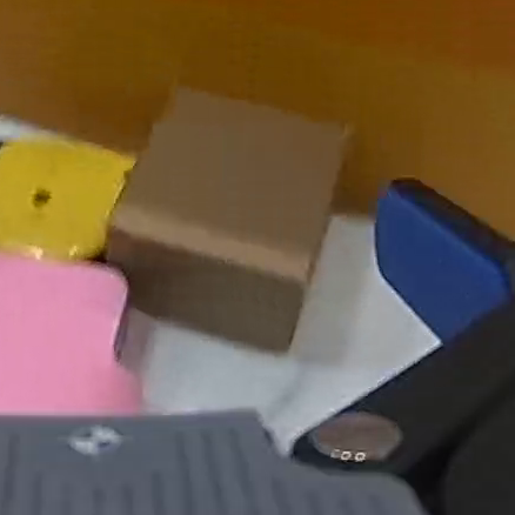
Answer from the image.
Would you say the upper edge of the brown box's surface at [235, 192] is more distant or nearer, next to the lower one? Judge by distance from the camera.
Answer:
More distant.
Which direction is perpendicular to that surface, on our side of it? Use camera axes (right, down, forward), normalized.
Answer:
x=0.07, y=-0.52, z=-0.85
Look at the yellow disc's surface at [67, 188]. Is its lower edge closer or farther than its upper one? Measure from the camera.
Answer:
Closer.
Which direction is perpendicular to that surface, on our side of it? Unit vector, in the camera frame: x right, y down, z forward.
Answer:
x=0.05, y=-0.53, z=-0.84
